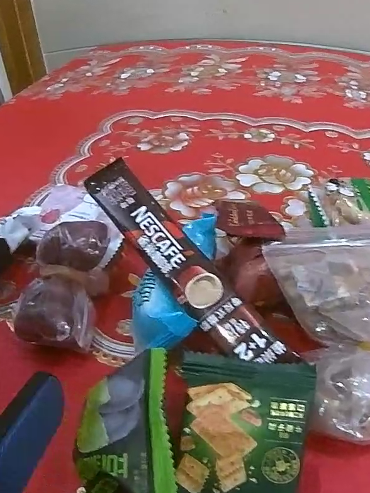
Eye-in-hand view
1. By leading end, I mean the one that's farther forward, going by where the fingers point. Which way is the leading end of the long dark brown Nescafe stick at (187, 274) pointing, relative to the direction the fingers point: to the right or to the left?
left
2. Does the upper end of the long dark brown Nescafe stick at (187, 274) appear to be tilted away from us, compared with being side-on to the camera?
yes
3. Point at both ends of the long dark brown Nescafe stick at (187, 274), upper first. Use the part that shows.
(98, 168) and (278, 379)
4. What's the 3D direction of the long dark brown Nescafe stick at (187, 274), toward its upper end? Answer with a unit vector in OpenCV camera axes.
[-0.59, -0.67, 0.46]
